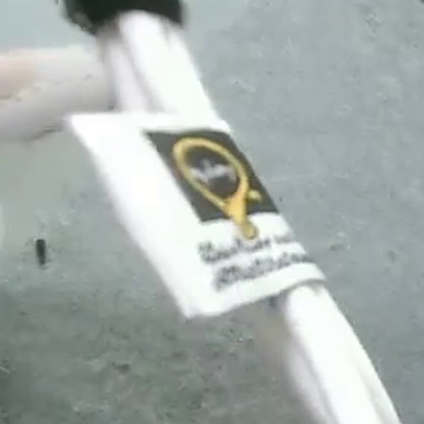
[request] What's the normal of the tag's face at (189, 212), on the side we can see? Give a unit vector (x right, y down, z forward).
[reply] [0.32, -0.50, -0.80]
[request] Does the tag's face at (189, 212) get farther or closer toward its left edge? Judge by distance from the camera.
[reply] closer
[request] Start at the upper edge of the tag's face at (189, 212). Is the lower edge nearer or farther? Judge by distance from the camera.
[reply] nearer
